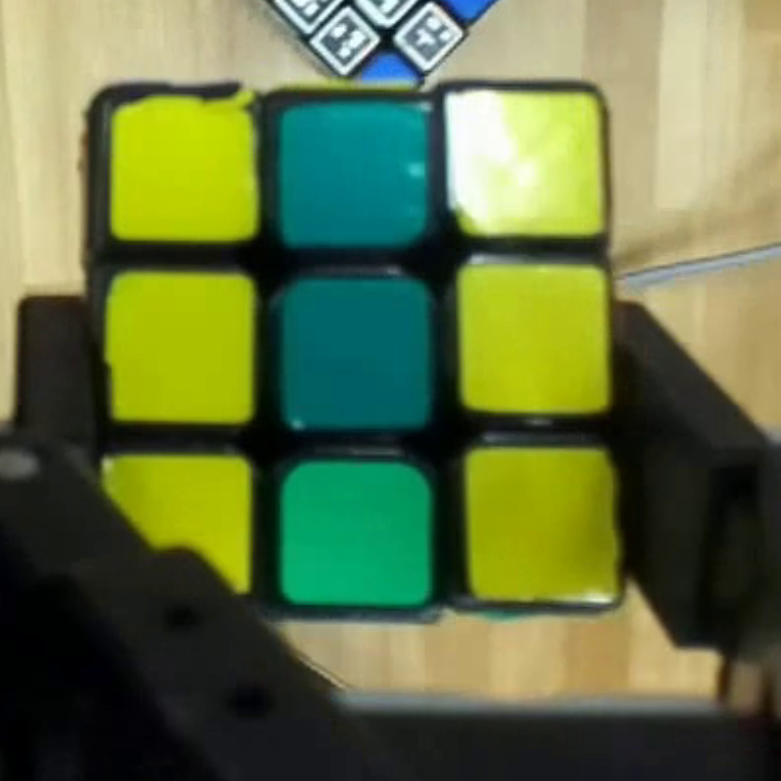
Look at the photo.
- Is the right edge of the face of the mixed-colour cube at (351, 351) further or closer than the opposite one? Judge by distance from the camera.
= further
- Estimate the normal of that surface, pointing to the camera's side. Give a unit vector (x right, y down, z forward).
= [0.23, 0.01, -0.97]
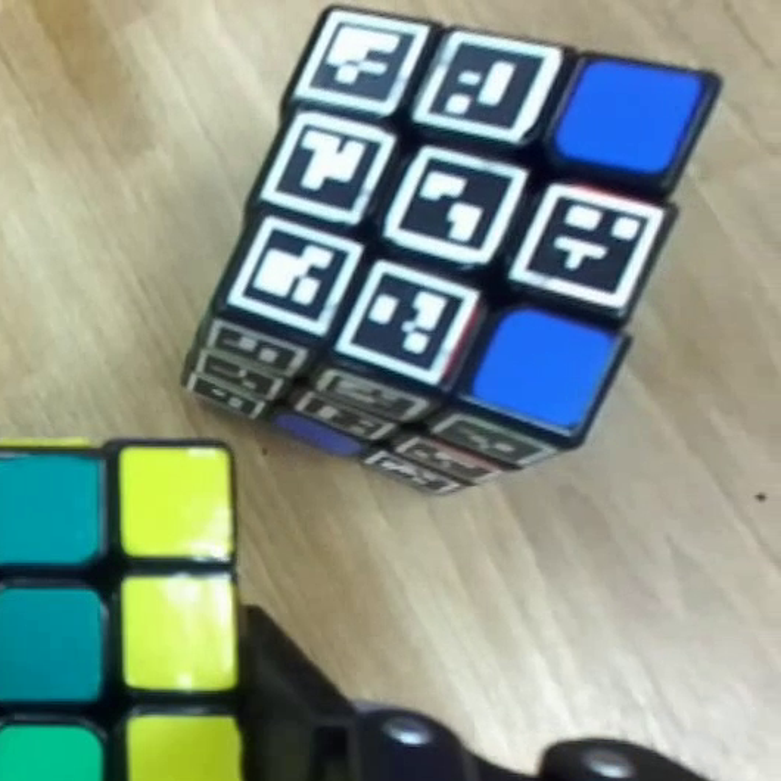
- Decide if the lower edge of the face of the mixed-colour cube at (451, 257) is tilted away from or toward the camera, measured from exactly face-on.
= toward the camera
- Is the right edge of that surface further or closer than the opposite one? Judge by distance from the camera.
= further
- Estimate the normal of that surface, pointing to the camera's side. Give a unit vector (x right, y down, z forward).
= [0.16, -0.20, -0.97]
